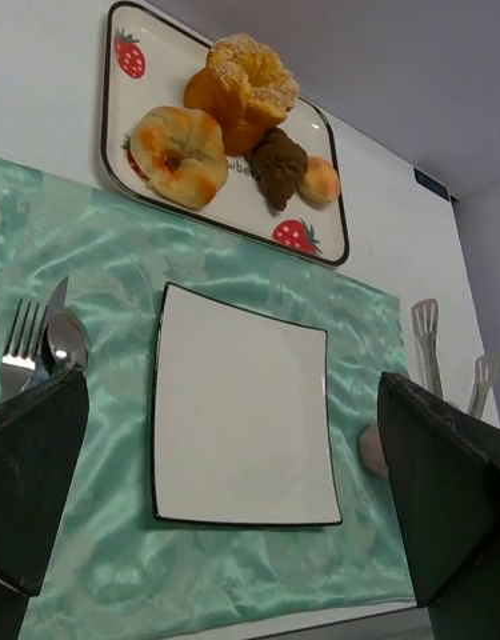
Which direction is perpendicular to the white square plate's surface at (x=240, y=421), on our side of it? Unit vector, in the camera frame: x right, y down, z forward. [0.60, -0.33, -0.73]
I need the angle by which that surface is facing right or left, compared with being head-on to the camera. Right by 37°.
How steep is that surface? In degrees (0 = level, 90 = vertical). 1°.
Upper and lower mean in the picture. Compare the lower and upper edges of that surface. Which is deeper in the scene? The upper edge.
